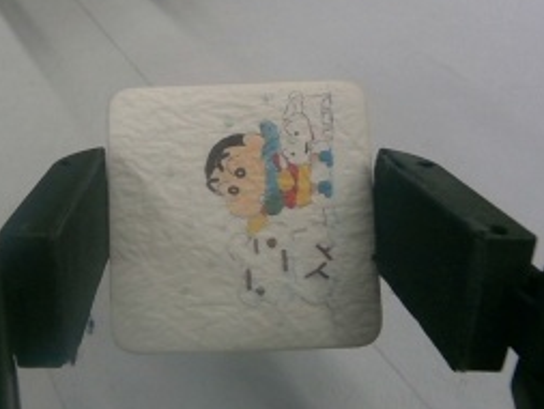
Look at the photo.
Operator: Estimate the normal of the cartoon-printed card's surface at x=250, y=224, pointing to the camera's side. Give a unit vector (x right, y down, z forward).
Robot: x=0.08, y=-0.02, z=-1.00
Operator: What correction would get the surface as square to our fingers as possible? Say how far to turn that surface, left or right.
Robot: Turn it right by 5 deg.
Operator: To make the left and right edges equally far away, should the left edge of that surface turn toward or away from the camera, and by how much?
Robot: Turn it away from the camera by 2 deg.
